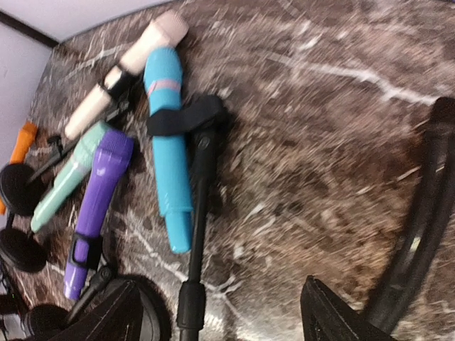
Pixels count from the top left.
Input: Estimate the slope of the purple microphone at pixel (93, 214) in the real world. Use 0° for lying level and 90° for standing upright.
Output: 3°
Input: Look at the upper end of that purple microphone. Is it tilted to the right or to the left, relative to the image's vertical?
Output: To the right
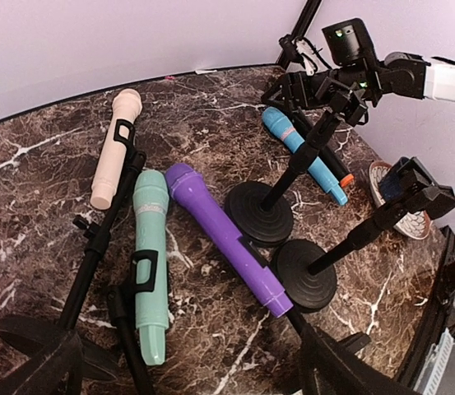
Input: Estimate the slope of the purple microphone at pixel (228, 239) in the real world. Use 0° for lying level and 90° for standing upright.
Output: 4°
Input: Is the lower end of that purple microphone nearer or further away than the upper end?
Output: Nearer
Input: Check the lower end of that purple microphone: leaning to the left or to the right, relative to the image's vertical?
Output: To the right
